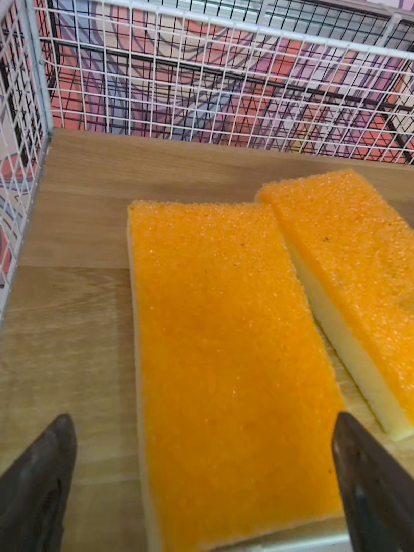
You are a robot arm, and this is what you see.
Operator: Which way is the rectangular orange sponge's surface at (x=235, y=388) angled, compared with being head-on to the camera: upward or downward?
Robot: Up.
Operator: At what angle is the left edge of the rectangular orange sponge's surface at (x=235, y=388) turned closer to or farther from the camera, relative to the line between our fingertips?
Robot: 8 degrees closer.
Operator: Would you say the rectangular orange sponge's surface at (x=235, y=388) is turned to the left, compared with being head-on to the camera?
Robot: No.
